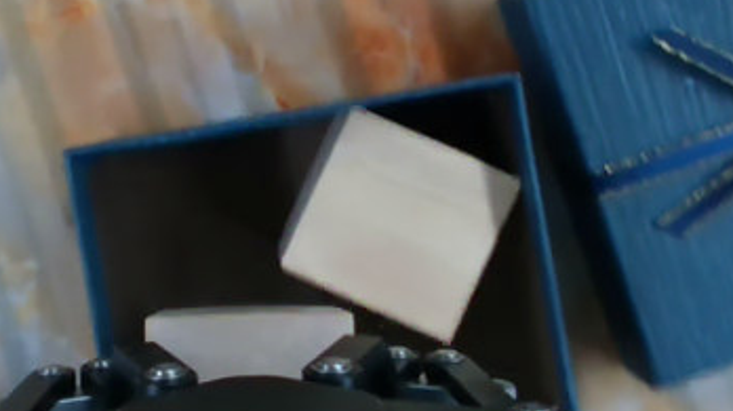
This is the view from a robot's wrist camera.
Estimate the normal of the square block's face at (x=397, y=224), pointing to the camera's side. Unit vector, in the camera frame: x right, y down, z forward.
(0.08, 0.10, -0.99)
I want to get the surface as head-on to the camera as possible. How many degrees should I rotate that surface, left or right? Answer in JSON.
{"turn": "left", "degrees": 6}
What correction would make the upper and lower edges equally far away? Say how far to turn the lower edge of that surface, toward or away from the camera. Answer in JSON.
{"turn": "toward", "degrees": 7}
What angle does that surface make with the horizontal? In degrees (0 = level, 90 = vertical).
1 degree
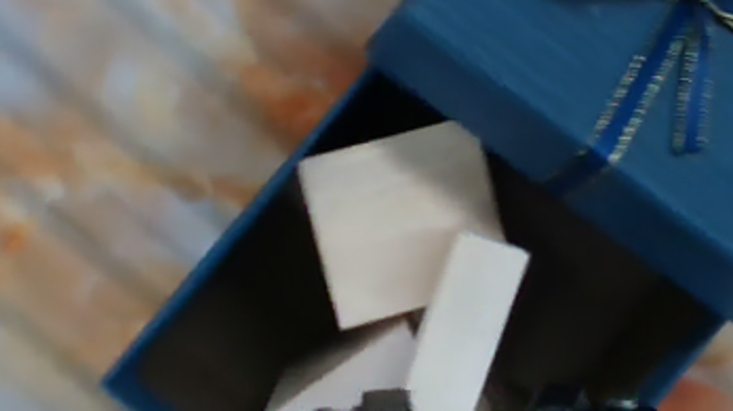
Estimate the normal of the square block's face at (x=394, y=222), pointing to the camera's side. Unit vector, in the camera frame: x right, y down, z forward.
(-0.05, 0.12, -0.99)
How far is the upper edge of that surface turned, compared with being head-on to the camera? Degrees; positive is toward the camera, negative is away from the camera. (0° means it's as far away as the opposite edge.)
8
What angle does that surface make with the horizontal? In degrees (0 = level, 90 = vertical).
0 degrees
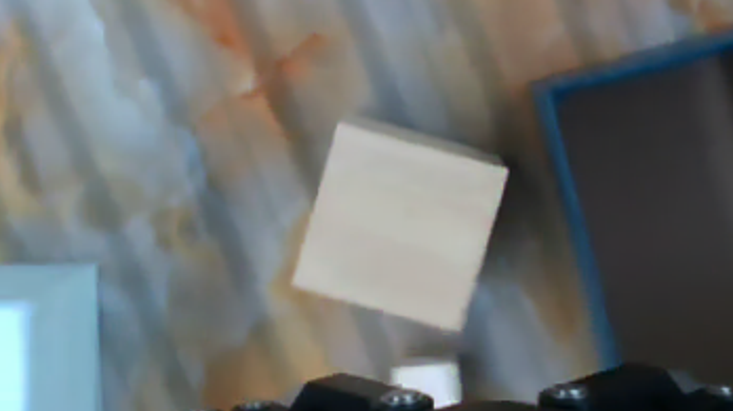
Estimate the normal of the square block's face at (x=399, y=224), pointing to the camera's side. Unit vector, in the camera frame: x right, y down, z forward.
(-0.16, 0.21, -0.96)
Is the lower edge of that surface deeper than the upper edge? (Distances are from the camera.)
yes
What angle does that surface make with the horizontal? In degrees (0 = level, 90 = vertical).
4 degrees
